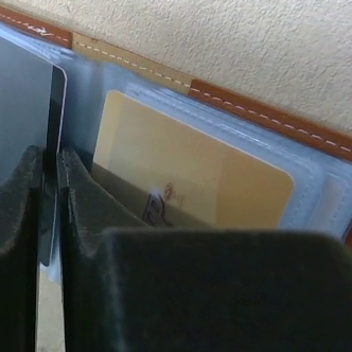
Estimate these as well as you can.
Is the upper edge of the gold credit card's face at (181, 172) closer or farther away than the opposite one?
Closer.

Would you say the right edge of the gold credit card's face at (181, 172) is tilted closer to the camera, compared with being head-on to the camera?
Yes.

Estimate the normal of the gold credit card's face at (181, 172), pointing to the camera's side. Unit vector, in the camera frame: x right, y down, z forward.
[-0.47, 0.30, -0.83]

